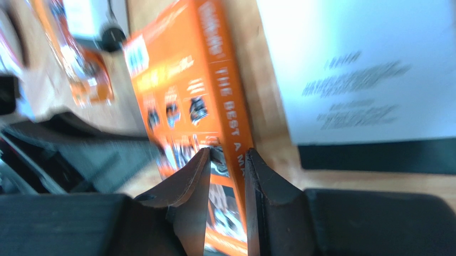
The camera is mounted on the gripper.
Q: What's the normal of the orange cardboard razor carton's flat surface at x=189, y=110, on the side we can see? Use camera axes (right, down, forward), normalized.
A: [-0.66, 0.28, -0.69]
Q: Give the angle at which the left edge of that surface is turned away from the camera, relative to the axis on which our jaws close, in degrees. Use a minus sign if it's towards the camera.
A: 42
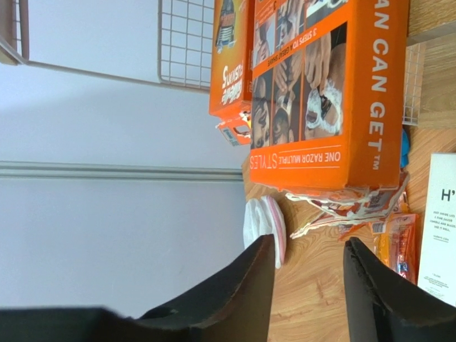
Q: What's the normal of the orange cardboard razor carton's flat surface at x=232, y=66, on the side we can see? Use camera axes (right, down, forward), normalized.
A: [-0.96, -0.08, -0.28]
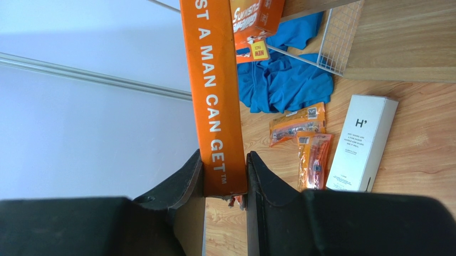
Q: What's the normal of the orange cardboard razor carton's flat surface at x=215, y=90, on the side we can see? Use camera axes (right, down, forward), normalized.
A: [0.02, 0.13, -0.99]
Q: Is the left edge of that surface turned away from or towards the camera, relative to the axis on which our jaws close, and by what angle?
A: towards by 1°
